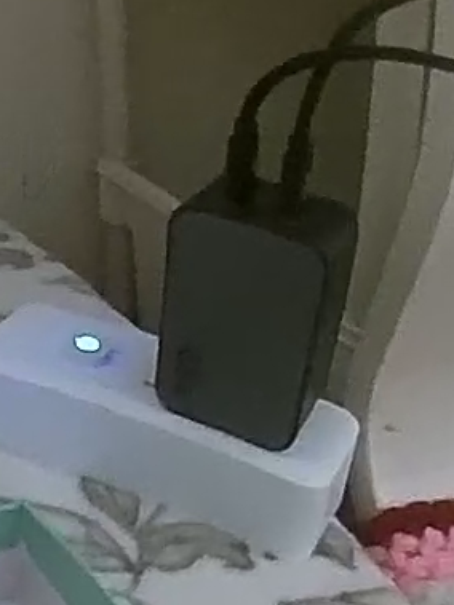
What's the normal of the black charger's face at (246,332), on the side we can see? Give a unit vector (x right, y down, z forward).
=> x=-0.32, y=0.42, z=-0.85
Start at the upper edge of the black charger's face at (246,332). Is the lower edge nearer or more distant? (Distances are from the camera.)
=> More distant.
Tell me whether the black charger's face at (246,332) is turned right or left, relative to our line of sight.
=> Left.
